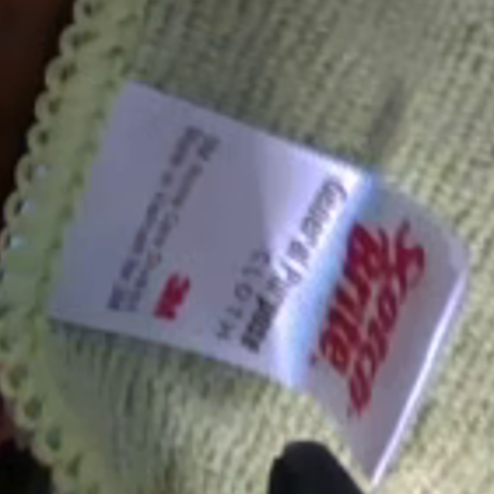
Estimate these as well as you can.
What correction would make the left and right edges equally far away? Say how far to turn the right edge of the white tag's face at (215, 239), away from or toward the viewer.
turn it toward the viewer by 23 deg

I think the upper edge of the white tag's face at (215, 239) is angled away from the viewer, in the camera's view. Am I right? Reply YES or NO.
NO

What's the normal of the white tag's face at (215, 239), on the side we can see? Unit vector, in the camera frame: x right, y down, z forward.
x=0.39, y=0.40, z=-0.83

